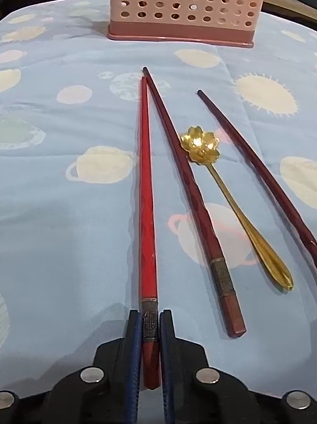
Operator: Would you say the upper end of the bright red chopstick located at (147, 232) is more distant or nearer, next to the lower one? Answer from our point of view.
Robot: more distant
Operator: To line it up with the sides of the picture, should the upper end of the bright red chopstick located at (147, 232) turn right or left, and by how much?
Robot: turn it 2° right
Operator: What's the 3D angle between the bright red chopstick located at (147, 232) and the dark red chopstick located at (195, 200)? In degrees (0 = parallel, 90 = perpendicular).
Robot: 10°
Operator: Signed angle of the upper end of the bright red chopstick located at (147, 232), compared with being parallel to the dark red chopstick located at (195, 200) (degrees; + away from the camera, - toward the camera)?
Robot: 3
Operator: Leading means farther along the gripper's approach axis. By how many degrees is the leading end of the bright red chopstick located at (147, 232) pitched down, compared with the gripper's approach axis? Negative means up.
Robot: -44
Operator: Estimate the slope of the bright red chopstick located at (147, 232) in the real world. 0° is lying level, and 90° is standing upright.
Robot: 2°
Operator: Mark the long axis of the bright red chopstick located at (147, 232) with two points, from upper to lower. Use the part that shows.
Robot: (143, 76) and (151, 389)
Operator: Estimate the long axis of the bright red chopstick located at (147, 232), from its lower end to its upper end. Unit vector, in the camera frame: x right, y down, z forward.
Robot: (-0.04, -0.81, 0.59)
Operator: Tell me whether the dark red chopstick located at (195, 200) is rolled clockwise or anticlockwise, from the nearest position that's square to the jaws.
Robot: anticlockwise
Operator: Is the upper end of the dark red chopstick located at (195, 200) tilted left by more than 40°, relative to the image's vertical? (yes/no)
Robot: no
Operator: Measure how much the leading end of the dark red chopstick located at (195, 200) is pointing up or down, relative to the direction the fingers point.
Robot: 46° up
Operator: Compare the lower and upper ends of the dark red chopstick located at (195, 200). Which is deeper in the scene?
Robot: the upper end
